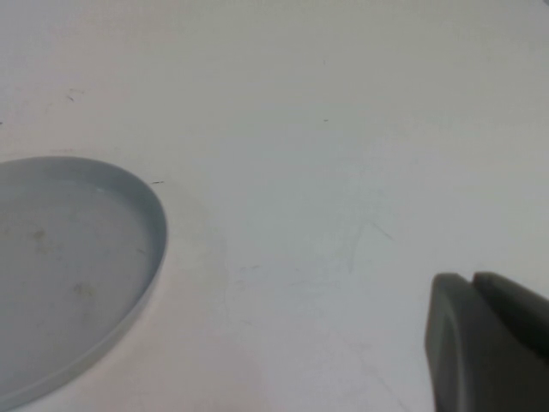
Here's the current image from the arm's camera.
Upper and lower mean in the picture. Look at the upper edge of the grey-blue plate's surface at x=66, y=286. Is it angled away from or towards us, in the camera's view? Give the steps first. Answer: Normal (right, down, forward): [-0.03, -0.75, -0.67]
Result: away
